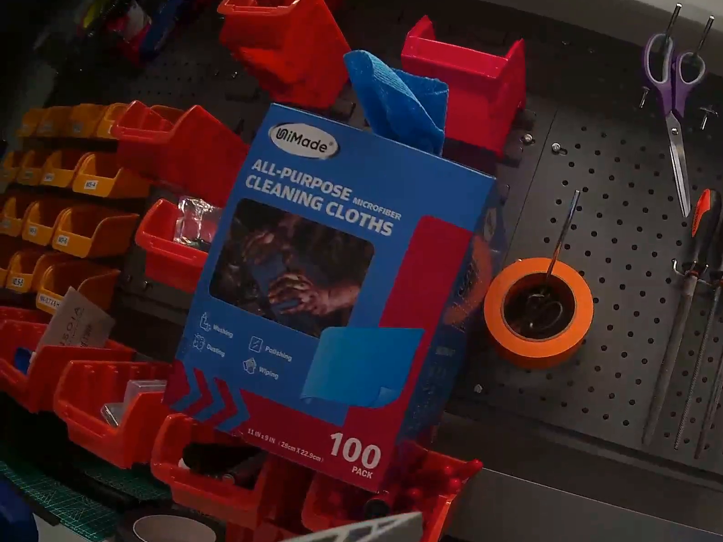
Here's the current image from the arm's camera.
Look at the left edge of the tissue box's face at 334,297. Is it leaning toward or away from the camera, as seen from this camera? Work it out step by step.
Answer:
Normal (right, down, forward): [-0.33, -0.19, -0.92]
Result: away from the camera
